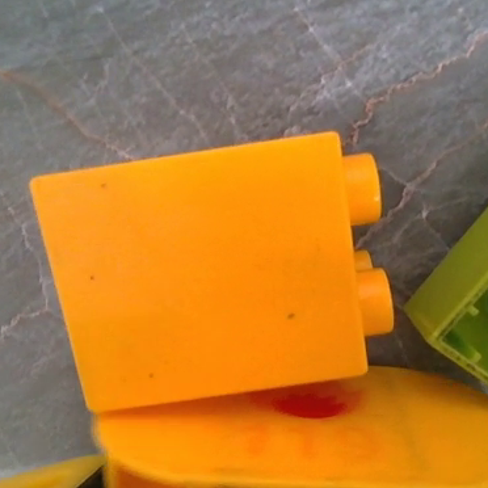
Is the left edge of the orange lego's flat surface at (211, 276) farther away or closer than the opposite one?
farther away
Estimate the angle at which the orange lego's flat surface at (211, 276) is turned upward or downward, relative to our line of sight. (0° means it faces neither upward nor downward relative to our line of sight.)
downward by 11 degrees
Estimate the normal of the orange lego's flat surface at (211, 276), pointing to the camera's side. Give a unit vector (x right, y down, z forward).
x=-0.10, y=0.13, z=-0.99
